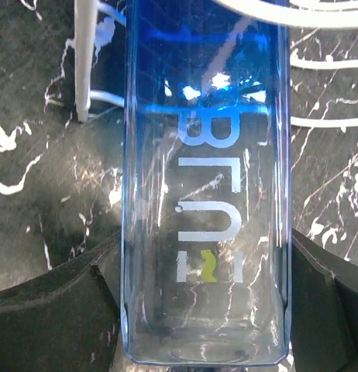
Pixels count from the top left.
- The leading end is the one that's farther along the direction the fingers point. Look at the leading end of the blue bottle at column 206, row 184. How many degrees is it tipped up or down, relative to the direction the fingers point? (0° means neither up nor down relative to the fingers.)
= 36° up
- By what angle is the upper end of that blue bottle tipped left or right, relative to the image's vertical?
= 0°
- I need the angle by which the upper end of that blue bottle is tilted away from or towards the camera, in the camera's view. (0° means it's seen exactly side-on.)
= 7° away from the camera
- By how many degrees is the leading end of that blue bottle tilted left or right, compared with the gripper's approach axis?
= 1° right
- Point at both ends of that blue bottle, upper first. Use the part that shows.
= column 206, row 0 and column 205, row 366
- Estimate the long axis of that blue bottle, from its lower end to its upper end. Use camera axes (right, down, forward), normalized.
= x=0.01, y=-1.00, z=0.09
